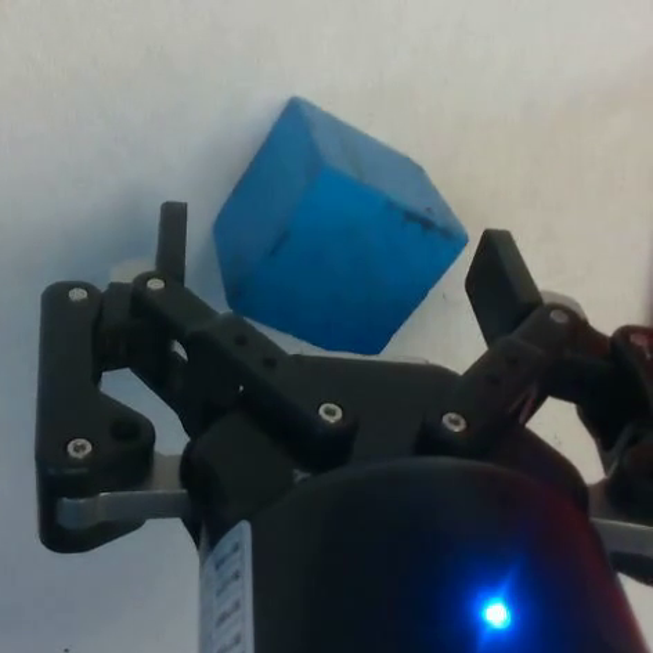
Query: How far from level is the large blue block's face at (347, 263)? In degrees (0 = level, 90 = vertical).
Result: 2 degrees
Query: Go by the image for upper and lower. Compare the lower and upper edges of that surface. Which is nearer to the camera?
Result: upper
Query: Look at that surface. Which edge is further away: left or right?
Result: right
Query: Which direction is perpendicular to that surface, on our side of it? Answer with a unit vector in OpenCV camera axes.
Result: x=0.17, y=0.59, z=-0.79
